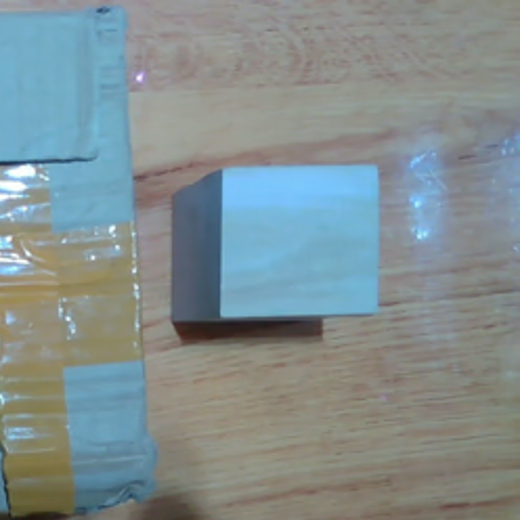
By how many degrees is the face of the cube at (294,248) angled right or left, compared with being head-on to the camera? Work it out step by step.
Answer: Normal (right, down, forward): x=0.41, y=-0.07, z=-0.91
Result: 26° right
